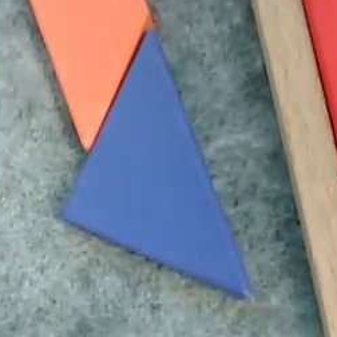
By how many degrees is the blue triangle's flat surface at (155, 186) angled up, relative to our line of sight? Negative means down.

19

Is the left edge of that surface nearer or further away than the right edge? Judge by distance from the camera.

further away

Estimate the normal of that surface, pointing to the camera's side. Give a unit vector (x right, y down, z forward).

(-0.18, -0.34, -0.92)

